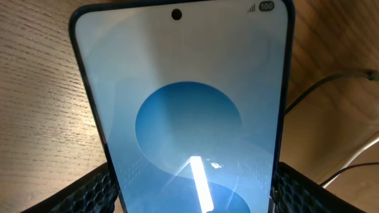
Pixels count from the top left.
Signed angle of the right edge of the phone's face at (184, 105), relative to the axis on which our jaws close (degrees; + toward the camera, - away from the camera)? 2
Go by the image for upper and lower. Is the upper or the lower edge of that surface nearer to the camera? Upper
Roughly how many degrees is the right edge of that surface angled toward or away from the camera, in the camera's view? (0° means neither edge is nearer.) Toward by 4°
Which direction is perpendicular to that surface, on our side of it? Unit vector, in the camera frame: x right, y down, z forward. (-0.04, 0.36, -0.93)
